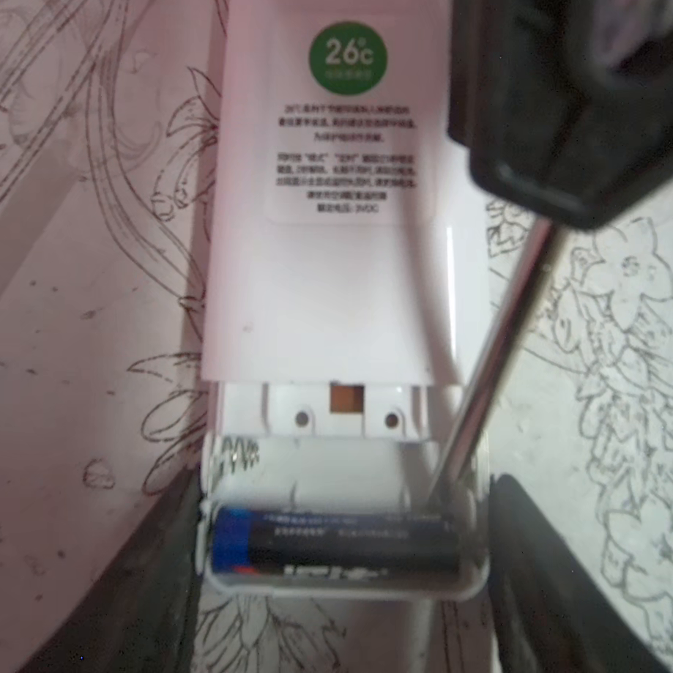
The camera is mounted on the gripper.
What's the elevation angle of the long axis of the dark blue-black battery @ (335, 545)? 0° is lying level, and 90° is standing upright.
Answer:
0°
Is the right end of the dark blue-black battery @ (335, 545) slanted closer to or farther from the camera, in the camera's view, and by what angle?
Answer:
1° closer to the camera
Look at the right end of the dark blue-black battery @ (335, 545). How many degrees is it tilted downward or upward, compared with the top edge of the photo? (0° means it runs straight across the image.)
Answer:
1° downward
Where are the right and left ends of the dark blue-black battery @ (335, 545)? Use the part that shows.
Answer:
(459, 547) and (210, 543)
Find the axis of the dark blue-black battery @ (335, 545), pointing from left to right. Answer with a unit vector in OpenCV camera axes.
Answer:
[1.00, 0.01, -0.03]
